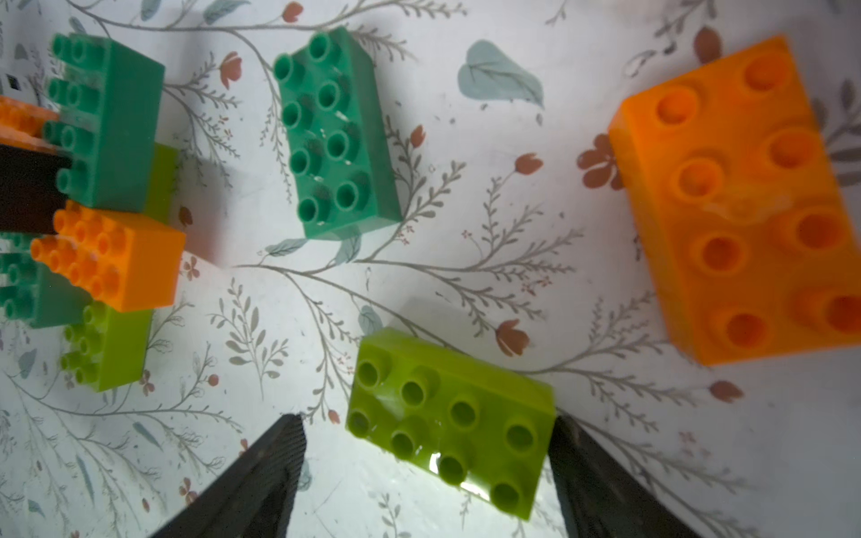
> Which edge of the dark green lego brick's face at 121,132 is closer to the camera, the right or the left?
The left edge
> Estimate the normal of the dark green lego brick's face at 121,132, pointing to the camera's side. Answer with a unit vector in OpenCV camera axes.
[0.87, 0.30, -0.40]
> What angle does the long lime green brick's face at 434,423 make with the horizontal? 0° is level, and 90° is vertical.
4 degrees
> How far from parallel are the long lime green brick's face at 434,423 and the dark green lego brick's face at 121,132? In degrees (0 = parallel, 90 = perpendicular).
82 degrees
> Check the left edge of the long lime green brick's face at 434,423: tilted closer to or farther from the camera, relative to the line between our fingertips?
Farther
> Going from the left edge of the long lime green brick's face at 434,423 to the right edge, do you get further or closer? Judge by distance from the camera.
Closer
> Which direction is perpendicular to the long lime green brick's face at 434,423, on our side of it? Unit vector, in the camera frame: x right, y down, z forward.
[-0.27, -0.01, -0.96]
